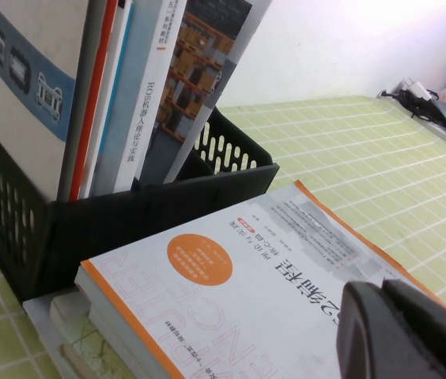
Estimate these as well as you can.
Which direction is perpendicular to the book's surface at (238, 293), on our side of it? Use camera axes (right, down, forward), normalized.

(0.34, -0.77, -0.53)

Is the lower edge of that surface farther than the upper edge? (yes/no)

no

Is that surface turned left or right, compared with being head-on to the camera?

right

